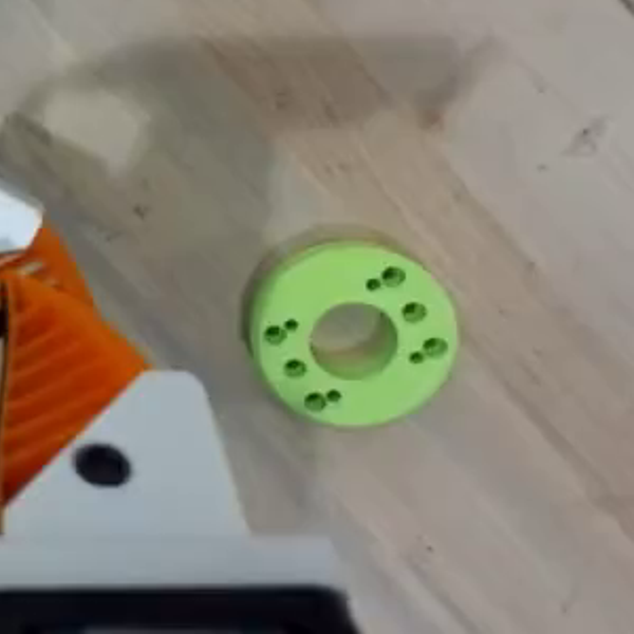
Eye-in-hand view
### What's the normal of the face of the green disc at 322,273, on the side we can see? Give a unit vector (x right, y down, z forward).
(0.19, 0.35, -0.92)

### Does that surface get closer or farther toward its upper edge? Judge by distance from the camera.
closer

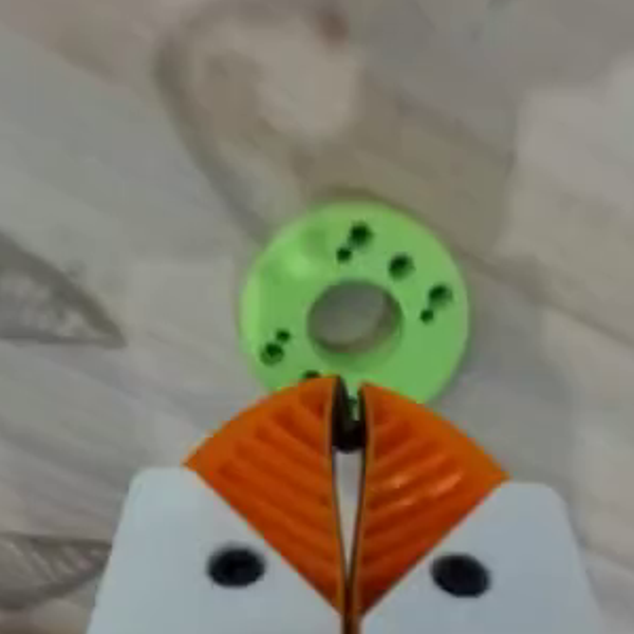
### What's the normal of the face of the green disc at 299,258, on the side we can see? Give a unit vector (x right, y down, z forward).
(0.01, 0.38, -0.92)

